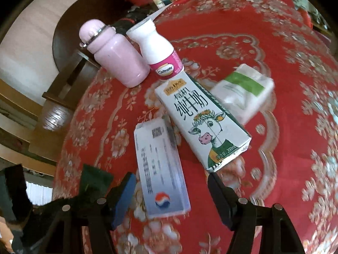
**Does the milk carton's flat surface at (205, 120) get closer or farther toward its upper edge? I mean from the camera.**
Farther

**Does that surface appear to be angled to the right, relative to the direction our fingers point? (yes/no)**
No

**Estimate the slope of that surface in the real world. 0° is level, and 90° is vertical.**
2 degrees

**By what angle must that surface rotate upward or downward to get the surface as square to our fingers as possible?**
Turn it down by 35 degrees

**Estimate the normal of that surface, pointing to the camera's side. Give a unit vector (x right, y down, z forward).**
[-0.40, -0.41, -0.82]

